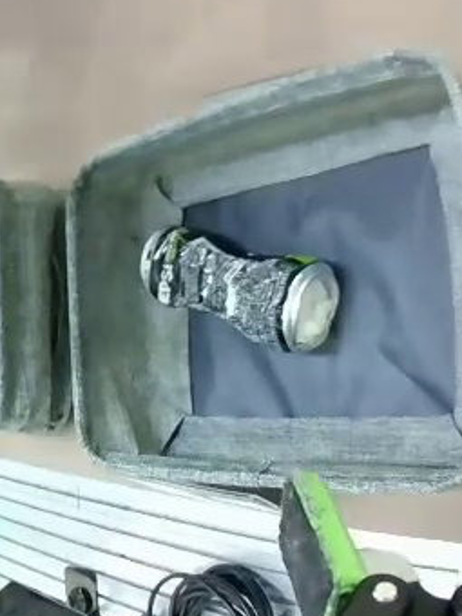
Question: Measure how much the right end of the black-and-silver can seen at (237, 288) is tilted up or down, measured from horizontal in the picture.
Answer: 19 degrees down.

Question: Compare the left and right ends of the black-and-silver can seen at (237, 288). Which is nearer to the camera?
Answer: Right.

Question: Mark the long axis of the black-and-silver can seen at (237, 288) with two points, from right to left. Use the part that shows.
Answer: (333, 321) and (140, 256)

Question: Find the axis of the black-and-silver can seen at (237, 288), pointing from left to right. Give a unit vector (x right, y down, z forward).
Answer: x=0.79, y=0.28, z=-0.54

